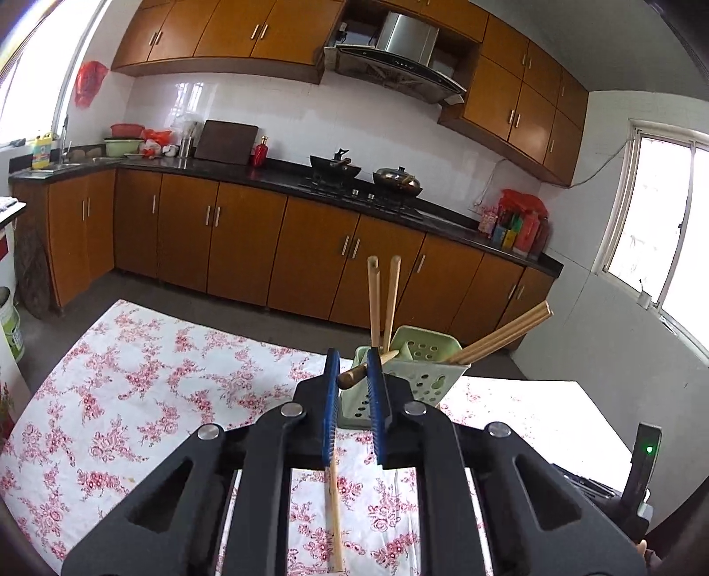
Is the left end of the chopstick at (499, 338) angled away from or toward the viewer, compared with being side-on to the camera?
away
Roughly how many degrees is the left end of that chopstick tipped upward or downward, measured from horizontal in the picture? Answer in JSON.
{"direction": "down", "degrees": 30}
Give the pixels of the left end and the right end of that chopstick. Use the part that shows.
(446, 366) and (550, 307)
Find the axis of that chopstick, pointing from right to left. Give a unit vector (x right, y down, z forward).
x=-0.61, y=0.53, z=0.59
